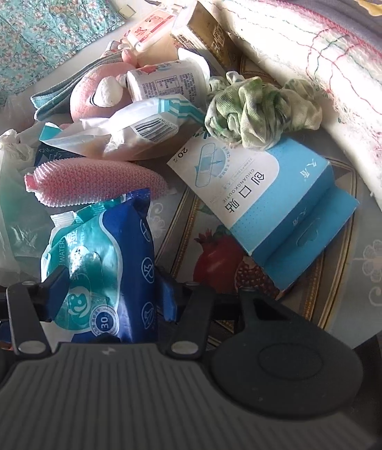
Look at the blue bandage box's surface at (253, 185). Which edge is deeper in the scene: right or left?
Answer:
The left edge.
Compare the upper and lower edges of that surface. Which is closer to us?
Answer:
The lower edge.
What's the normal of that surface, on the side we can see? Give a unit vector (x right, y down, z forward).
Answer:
(-0.54, -0.38, -0.75)
